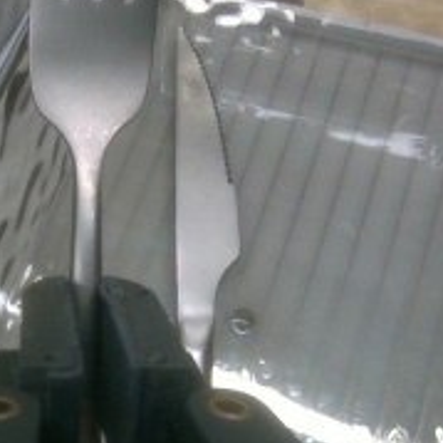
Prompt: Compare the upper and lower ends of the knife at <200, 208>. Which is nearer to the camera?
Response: Lower.

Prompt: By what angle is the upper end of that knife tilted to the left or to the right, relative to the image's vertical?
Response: Left by 1 degree.

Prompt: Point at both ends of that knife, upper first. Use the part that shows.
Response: <197, 28> and <202, 374>

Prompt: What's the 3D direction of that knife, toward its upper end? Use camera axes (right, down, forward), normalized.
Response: [-0.04, -0.89, 0.46]

